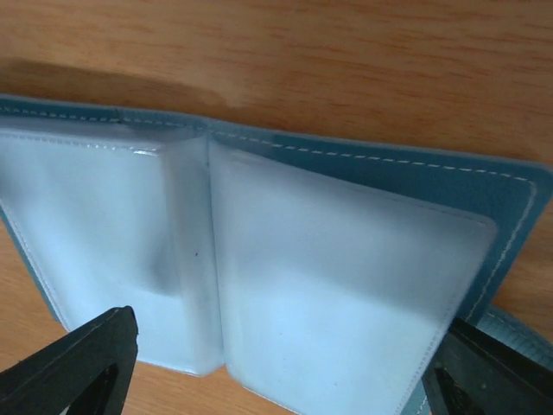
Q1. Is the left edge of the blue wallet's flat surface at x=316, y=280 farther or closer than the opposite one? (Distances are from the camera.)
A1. farther

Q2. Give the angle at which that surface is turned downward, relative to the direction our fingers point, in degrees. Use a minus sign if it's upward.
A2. 7

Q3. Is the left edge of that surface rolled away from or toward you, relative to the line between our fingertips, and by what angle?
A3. away by 14 degrees

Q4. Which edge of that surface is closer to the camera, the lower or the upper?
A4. upper

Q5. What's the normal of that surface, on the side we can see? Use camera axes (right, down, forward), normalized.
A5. (-0.25, 0.53, -0.81)

